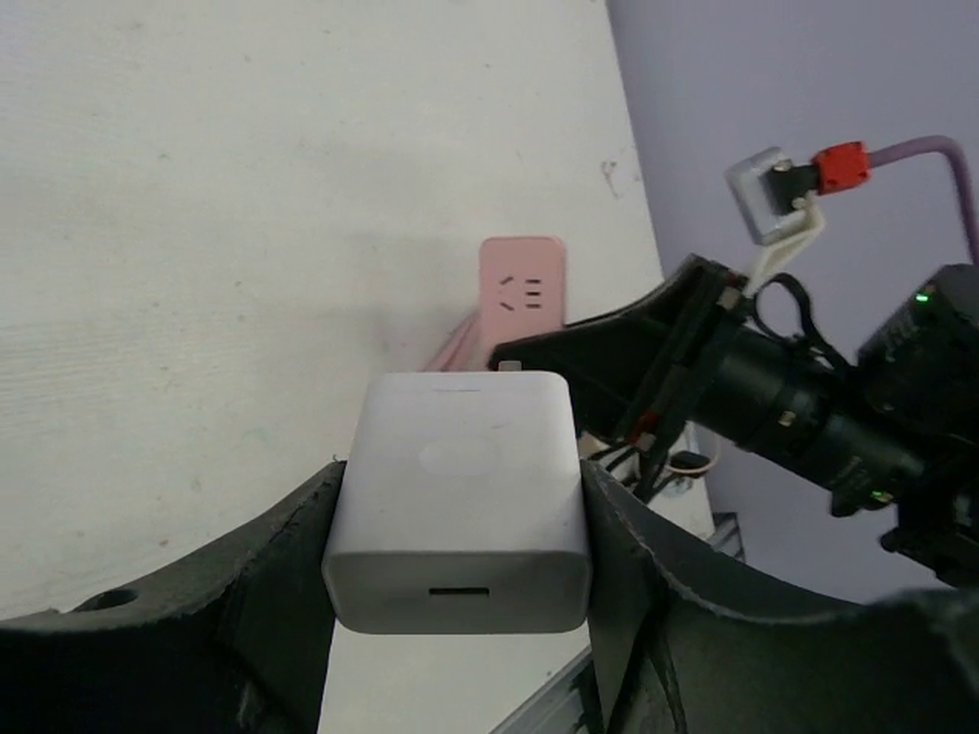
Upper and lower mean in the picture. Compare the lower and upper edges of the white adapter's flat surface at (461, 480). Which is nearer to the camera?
The lower edge.
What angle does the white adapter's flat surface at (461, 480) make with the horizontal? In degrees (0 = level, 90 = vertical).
59 degrees.
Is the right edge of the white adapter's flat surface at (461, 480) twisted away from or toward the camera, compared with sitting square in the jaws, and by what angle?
Toward the camera by 1 degree.
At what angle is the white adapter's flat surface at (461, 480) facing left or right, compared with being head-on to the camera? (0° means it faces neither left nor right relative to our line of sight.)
Left by 3 degrees.
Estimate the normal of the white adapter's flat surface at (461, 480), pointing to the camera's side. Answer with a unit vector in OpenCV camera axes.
(-0.01, -0.79, -0.61)
